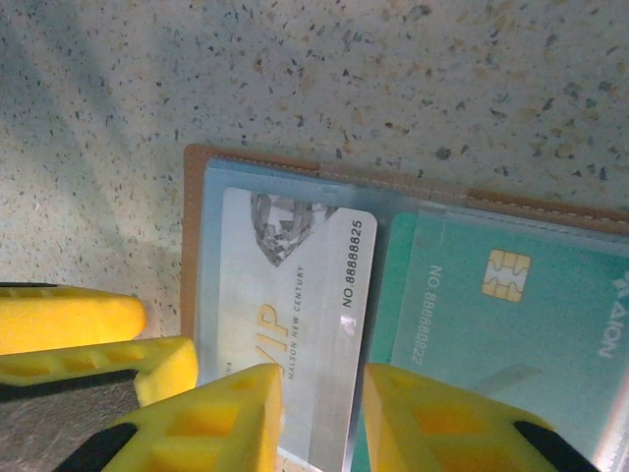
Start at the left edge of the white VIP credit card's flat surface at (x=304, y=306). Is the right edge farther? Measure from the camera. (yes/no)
no
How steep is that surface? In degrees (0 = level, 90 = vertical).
3 deg
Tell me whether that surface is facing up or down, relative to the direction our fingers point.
up
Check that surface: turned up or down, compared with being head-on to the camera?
down
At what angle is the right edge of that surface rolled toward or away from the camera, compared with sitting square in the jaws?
toward by 28 deg
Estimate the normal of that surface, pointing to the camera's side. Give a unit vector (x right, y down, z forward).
(-0.48, 0.15, -0.86)
